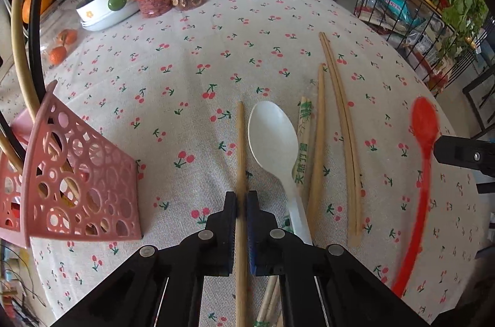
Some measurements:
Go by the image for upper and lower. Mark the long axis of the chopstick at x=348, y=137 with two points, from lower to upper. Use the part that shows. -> x=352, y=246 and x=320, y=32
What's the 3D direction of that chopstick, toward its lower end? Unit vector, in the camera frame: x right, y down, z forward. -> (-0.08, 0.95, -0.31)
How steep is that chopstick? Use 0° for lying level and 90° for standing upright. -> 1 deg.
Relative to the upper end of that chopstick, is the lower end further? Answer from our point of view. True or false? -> False.
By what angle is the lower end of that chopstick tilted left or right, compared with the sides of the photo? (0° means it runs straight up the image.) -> 8 deg right.
